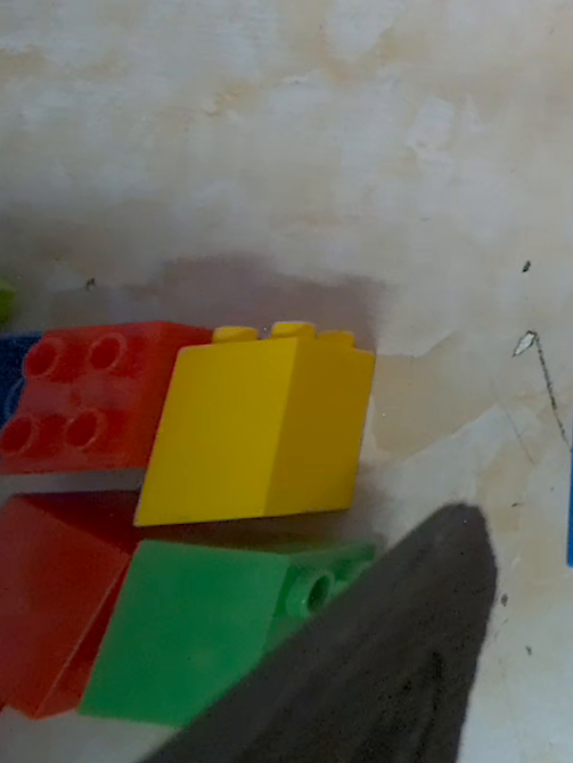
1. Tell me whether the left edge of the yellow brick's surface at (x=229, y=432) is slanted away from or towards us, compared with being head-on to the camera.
Away from us
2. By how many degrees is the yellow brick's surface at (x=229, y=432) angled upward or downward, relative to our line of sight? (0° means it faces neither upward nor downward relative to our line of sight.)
Upward by 10 degrees
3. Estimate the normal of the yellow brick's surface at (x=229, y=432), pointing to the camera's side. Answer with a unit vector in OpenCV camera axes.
(-0.62, -0.16, -0.77)
